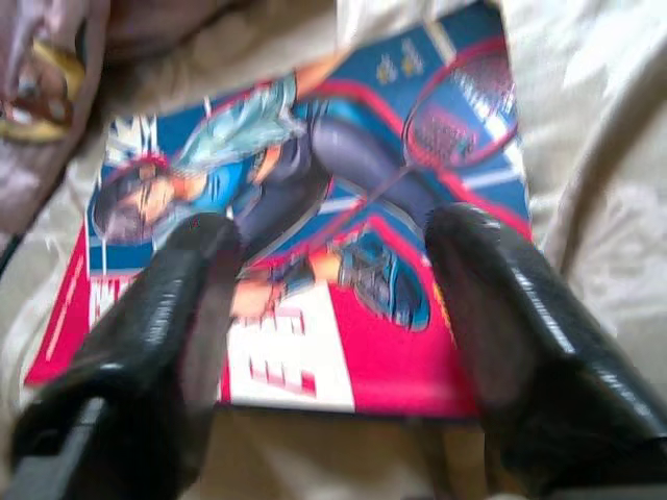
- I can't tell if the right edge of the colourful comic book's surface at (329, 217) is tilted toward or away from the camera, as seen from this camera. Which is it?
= Toward.
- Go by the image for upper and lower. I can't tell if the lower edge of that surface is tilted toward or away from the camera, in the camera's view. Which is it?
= Toward.
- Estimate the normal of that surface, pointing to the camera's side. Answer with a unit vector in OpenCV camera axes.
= (-0.38, -0.42, -0.82)
